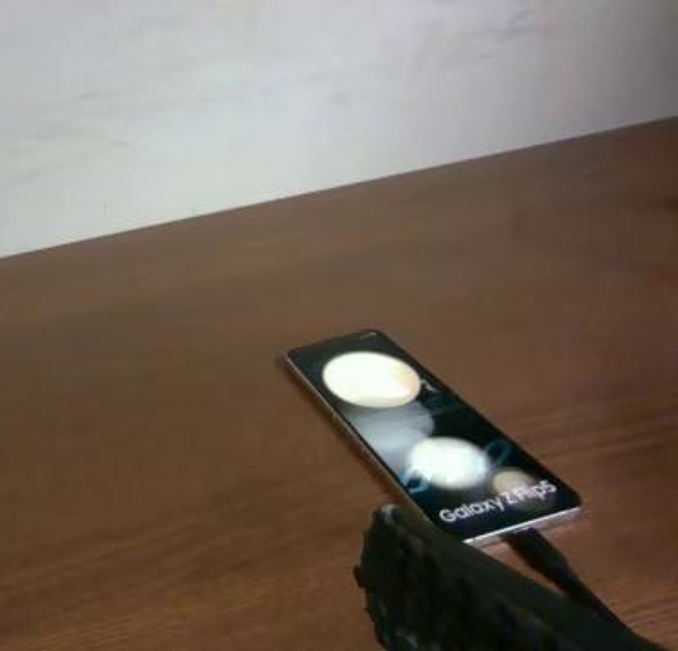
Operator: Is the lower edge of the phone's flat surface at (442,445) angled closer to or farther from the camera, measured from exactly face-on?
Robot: Closer.
